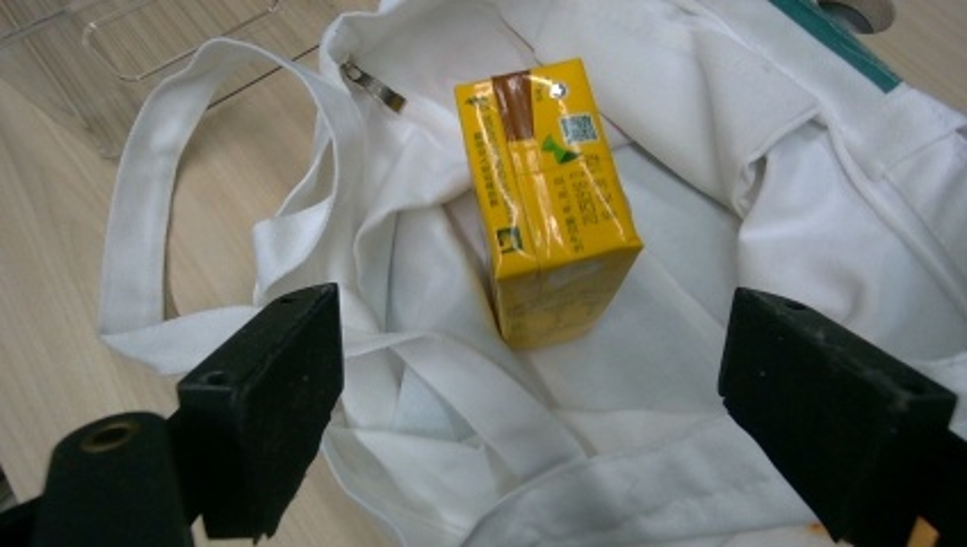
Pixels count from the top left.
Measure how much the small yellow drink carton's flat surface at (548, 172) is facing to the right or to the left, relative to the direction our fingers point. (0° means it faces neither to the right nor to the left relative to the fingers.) 6° left.
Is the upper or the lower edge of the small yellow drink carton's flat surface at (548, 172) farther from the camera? Upper.
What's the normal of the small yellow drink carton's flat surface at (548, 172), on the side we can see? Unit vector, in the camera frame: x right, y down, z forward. x=-0.07, y=-0.29, z=-0.95
